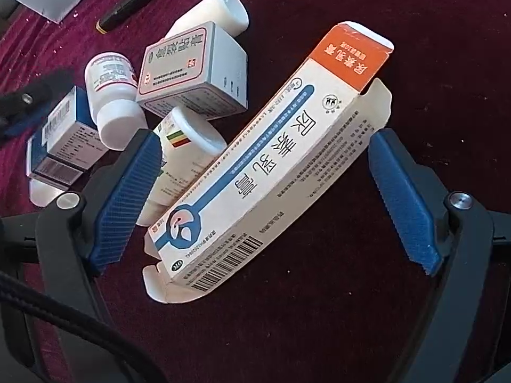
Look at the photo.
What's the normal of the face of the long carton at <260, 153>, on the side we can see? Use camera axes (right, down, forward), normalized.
x=-0.47, y=-0.19, z=-0.86

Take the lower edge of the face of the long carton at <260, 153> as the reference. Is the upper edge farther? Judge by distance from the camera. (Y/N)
Y

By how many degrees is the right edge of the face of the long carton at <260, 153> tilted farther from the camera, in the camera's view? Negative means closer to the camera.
-29

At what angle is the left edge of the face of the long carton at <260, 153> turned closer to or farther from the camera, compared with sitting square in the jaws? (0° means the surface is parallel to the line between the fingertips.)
farther from the camera by 27 deg

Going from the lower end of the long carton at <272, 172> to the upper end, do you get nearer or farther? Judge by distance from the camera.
nearer

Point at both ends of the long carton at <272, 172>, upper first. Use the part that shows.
<384, 36> and <147, 294>

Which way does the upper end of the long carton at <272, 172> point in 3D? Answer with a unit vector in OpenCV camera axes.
x=0.66, y=-0.72, z=-0.21

